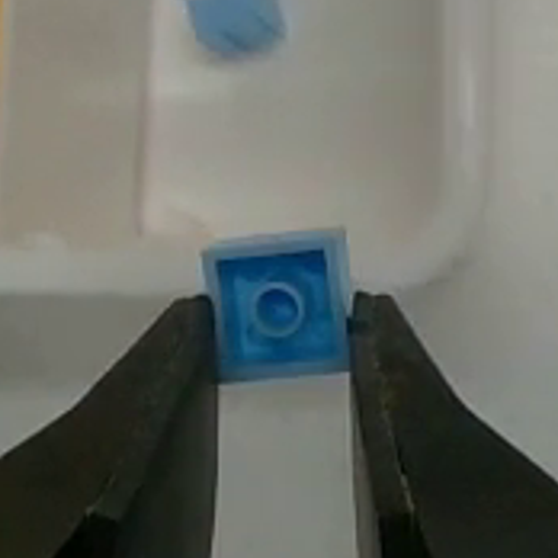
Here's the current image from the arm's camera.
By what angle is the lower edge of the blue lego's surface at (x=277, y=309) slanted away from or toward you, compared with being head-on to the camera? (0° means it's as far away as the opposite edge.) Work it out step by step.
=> Normal (right, down, forward): x=0.02, y=-0.07, z=-1.00
Result: 3 degrees toward
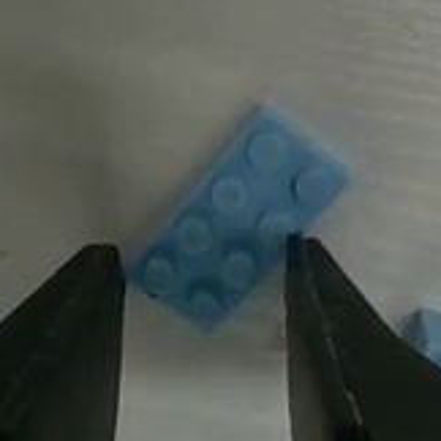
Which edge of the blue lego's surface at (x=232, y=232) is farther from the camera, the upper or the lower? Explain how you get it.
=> Normal (right, down, forward): x=-0.05, y=0.39, z=-0.92
Result: Lower
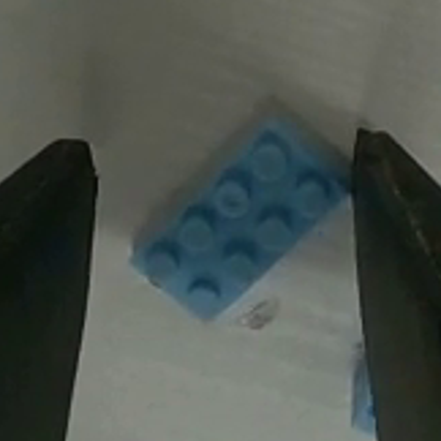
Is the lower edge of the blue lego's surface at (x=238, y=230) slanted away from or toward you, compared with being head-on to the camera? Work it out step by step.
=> Normal (right, down, forward): x=-0.22, y=0.50, z=-0.84
Result: Away
